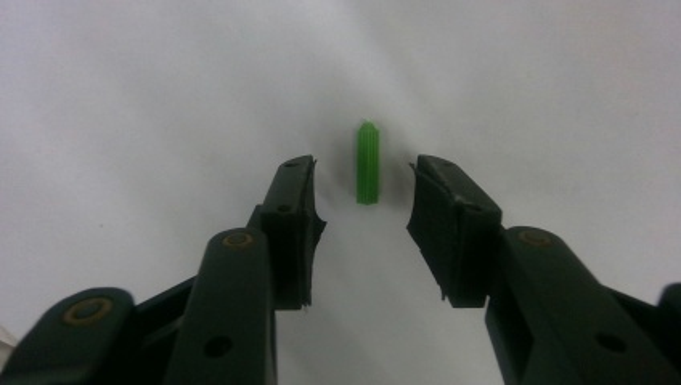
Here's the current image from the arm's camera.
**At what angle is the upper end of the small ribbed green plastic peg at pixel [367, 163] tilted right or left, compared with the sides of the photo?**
1 degree right

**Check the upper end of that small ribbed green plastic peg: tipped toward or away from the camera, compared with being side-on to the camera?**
toward

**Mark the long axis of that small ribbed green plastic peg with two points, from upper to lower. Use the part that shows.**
[368, 121] and [367, 204]

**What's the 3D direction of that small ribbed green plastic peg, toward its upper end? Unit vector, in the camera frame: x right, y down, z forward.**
x=-0.01, y=-0.97, z=-0.25

